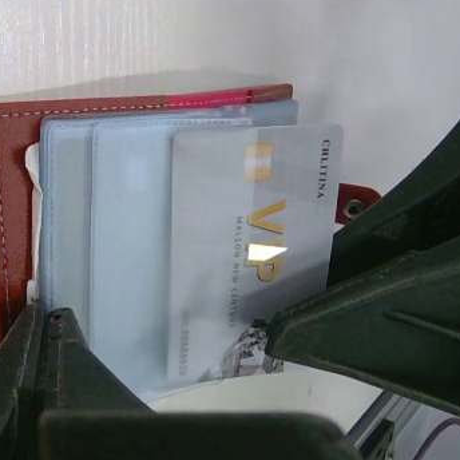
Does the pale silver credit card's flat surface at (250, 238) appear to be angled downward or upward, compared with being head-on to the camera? Down
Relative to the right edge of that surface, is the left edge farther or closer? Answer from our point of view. Closer
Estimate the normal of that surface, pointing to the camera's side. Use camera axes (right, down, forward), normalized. (0.33, 0.29, -0.90)
